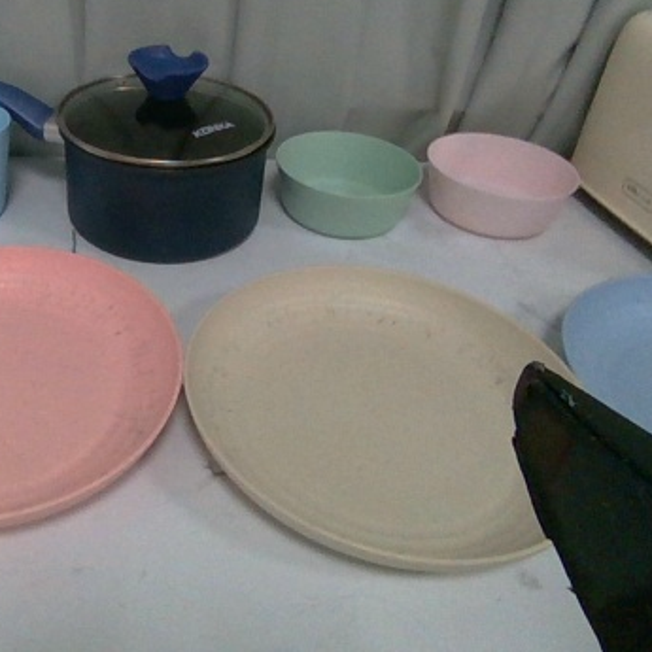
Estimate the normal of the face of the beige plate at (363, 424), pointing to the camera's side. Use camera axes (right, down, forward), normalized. (0.15, -0.77, -0.62)
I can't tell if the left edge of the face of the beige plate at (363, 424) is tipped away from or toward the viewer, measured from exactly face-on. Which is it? Toward the viewer.
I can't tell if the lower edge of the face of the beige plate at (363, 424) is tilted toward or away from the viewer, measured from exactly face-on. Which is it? Toward the viewer.
